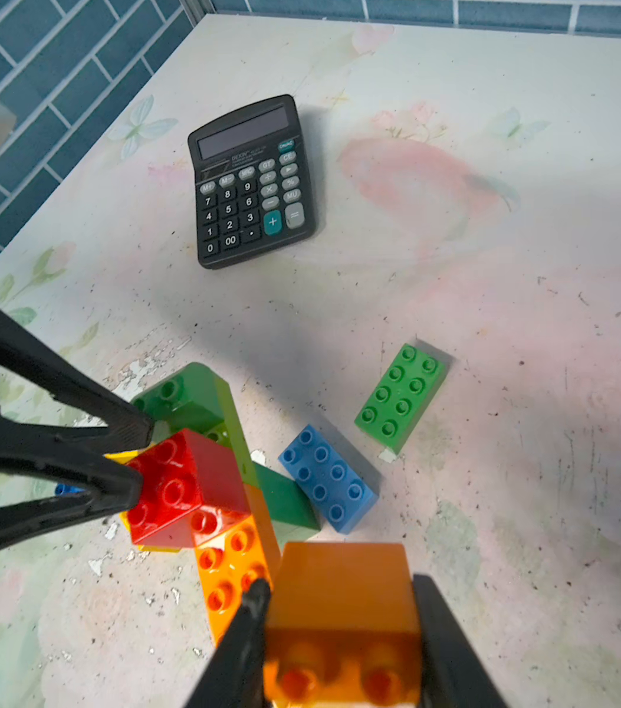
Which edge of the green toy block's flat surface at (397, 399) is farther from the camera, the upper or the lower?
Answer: the upper edge
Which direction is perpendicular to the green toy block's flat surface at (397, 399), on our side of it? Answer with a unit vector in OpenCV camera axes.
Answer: (-0.31, -0.42, -0.85)
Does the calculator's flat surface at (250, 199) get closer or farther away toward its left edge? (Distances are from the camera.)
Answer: farther away
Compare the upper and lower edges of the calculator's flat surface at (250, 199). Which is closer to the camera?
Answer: the lower edge
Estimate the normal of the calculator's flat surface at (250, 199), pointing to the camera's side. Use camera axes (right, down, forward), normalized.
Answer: (-0.31, -0.29, -0.90)
